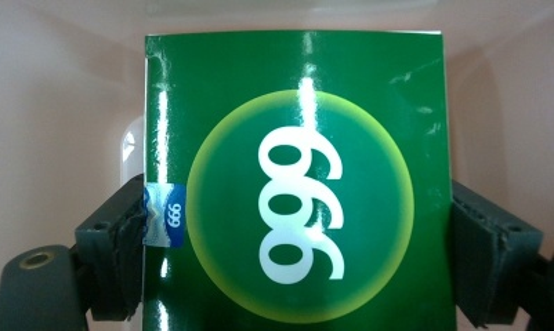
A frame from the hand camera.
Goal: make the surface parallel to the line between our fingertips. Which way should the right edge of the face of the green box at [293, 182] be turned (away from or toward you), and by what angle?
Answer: turn it away from me by 1°
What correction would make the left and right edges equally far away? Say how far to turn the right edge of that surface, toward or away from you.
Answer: turn it toward me by 5°
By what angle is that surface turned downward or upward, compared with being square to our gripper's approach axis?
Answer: upward by 19°
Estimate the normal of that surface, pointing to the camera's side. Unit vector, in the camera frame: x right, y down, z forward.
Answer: [0.04, -0.04, -1.00]
